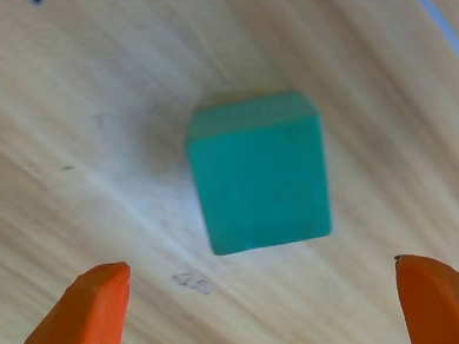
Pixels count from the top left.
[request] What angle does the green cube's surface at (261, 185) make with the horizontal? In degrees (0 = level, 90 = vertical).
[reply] 2°
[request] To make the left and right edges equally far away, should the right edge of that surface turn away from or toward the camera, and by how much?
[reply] turn it 5° toward the camera
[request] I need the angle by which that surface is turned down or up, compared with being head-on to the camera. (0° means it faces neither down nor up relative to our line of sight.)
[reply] 19° down
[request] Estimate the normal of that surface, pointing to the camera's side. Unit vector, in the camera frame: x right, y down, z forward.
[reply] x=0.03, y=0.30, z=-0.95
